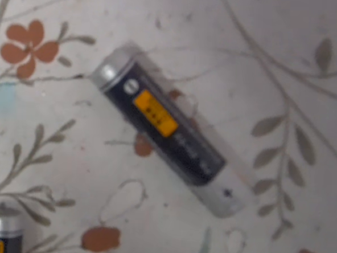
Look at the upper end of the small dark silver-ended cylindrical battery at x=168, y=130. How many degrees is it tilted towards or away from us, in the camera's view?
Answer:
towards us by 22°
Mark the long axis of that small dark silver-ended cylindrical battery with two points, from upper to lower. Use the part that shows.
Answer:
x=106, y=57 and x=237, y=211
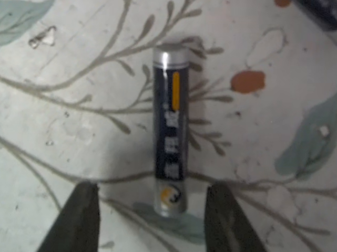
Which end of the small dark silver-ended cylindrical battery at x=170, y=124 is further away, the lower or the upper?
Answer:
the lower end
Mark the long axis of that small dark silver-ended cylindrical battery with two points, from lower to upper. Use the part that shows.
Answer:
x=169, y=216 and x=170, y=44
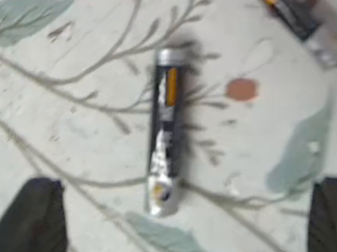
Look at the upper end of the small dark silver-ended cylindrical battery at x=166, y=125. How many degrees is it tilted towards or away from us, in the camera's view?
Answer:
towards us by 18°
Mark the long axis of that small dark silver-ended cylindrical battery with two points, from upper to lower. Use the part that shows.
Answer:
x=173, y=42 and x=159, y=217
